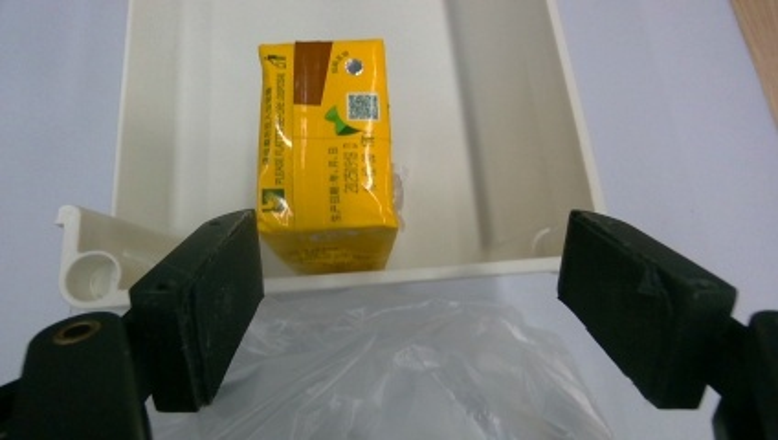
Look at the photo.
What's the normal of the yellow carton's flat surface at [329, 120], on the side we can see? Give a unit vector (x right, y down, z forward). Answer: (0.07, -0.30, -0.95)
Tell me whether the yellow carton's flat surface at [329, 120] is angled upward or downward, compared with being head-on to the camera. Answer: up
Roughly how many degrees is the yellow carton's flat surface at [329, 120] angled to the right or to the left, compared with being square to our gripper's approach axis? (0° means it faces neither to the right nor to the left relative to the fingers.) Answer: right by 4 degrees
